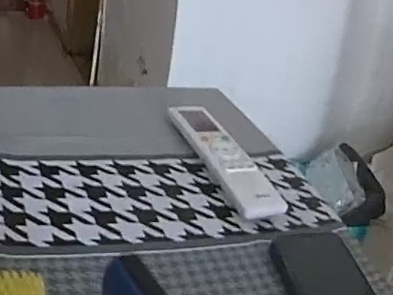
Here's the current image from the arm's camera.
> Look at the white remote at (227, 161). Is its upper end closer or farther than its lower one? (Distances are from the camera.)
Farther.
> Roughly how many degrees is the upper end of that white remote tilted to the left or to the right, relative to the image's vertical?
39 degrees left.
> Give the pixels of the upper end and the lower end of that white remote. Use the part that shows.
(176, 102) and (274, 223)
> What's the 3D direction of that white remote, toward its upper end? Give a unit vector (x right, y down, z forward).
x=-0.43, y=-0.51, z=0.75
